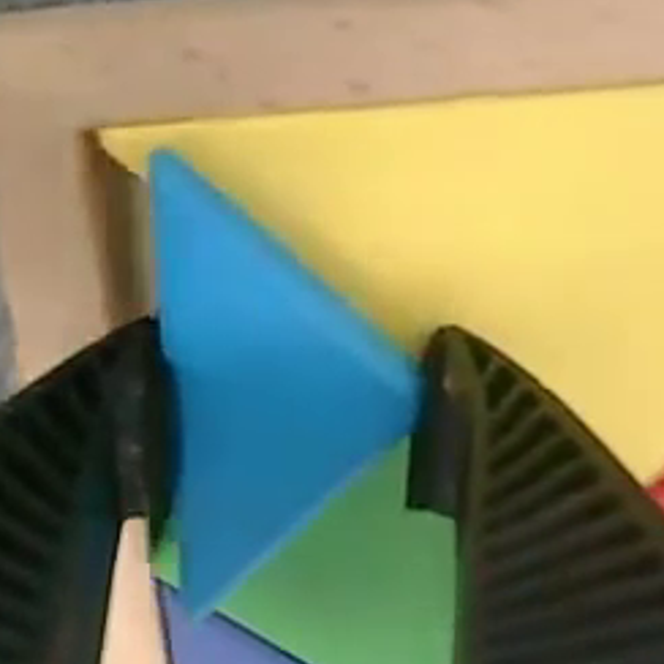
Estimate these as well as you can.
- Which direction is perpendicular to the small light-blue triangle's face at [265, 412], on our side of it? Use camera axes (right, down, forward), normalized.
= (-0.08, 0.45, -0.89)
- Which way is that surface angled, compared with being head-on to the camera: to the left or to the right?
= To the left
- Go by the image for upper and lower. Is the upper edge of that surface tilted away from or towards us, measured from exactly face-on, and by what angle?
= Towards us by 31 degrees
